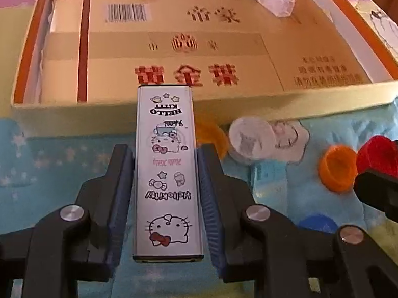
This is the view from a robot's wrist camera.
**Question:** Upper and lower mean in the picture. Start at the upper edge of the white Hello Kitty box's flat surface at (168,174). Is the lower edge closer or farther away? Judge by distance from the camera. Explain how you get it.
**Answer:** Normal (right, down, forward): (0.14, -0.40, -0.90)
Result: Closer.

